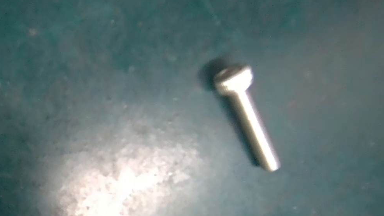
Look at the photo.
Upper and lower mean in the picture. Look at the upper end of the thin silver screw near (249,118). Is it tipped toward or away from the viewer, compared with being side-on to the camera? Toward the viewer
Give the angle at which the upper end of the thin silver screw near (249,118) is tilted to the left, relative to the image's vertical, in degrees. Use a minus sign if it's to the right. 24
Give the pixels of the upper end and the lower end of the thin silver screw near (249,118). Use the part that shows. (226,68) and (273,171)
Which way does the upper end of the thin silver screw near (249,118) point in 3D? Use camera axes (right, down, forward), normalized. (-0.41, -0.84, -0.35)
